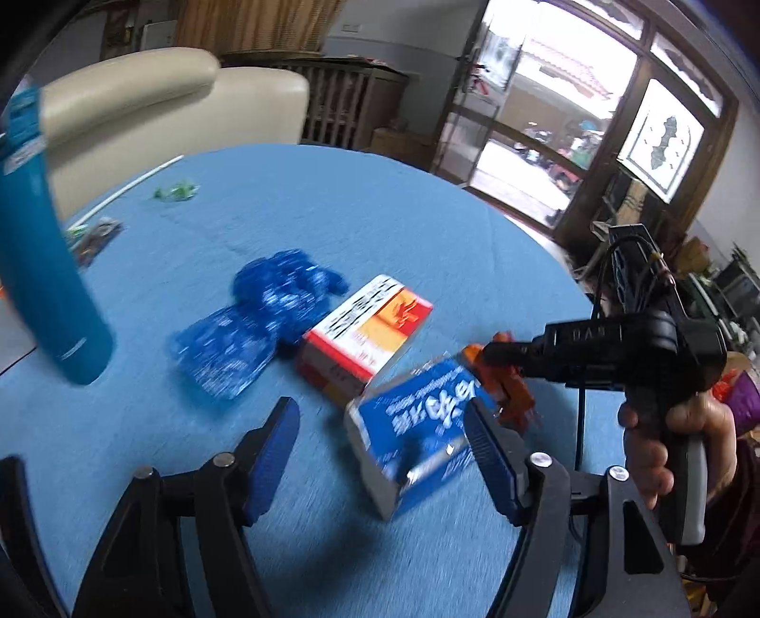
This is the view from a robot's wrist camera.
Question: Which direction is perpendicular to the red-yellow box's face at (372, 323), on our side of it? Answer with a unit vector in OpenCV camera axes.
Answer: x=0.26, y=-0.63, z=-0.73

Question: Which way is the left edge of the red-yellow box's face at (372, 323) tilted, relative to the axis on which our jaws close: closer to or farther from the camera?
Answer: closer

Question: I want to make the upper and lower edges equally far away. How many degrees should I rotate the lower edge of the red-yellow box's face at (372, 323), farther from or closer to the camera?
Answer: turn it farther from the camera by 37°

